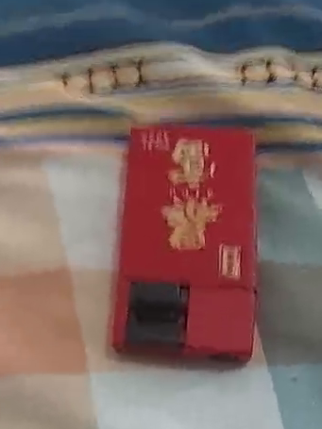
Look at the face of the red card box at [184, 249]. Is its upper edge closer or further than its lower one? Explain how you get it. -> Normal (right, down, forward): x=0.05, y=-0.48, z=-0.87
Result: further
